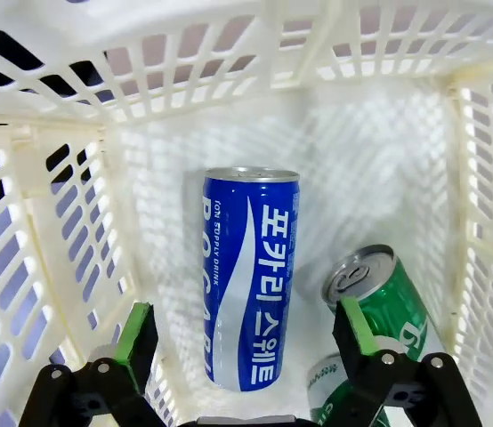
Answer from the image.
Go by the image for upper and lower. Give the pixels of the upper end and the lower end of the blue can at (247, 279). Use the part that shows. (255, 167) and (240, 391)
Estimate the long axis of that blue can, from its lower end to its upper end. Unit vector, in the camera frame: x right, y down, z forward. x=0.06, y=-0.98, z=-0.21
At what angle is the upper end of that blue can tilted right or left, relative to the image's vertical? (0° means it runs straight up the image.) 4 degrees right.
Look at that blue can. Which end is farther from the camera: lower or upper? Lower.
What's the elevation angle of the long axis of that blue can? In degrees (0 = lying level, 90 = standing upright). 2 degrees.
